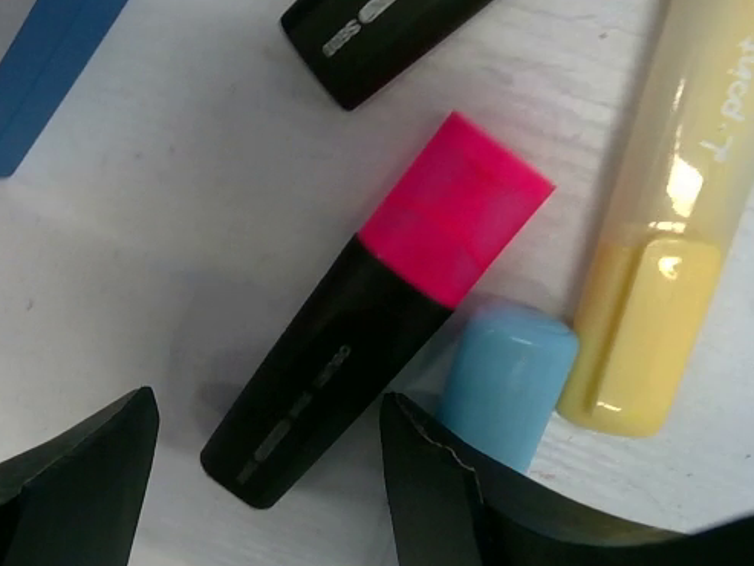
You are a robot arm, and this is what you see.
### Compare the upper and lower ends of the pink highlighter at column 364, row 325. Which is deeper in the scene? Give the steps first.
Ends: upper column 509, row 151; lower column 226, row 489
Axis, lower to upper (right, down, forward): [0.61, -0.75, -0.26]
Result: the lower end

